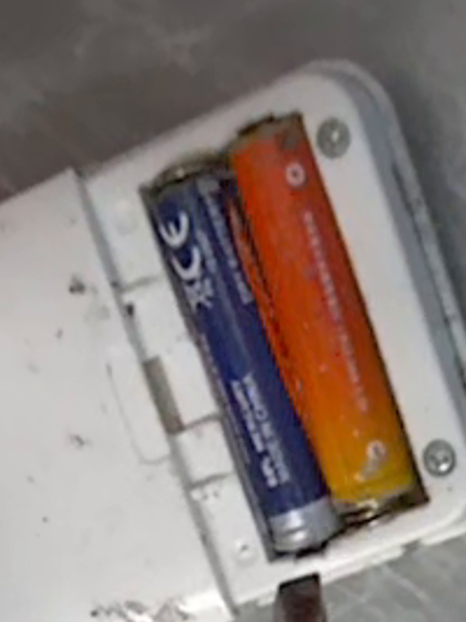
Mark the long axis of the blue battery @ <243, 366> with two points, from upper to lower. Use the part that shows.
<175, 171> and <308, 552>
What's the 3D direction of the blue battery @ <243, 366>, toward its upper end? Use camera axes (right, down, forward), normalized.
x=-0.35, y=-0.93, z=0.07
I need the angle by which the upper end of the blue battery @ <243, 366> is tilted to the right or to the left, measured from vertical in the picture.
to the left by 19°
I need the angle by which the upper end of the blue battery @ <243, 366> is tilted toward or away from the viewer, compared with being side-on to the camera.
away from the viewer by 2°
